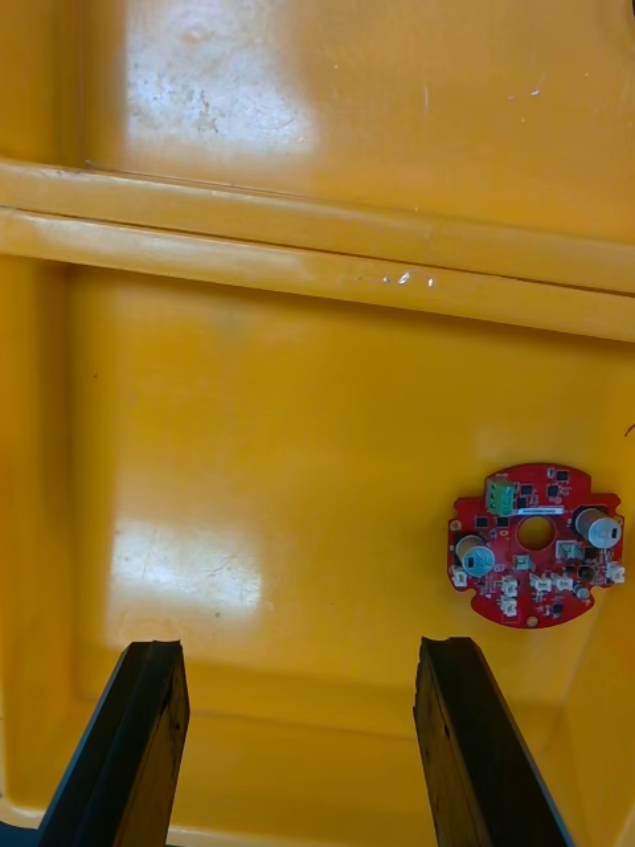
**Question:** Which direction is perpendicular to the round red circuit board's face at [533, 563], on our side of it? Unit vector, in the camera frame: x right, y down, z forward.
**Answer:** x=-0.02, y=0.13, z=-0.99

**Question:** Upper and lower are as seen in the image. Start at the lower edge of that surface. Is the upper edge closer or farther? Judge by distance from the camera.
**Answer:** Closer

